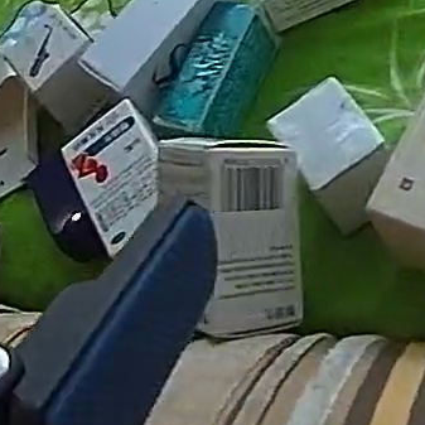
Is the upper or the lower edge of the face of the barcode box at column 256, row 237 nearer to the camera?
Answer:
the upper edge
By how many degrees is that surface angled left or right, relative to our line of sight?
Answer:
34° right
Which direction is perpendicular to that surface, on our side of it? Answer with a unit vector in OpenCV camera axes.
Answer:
x=0.51, y=0.14, z=-0.85
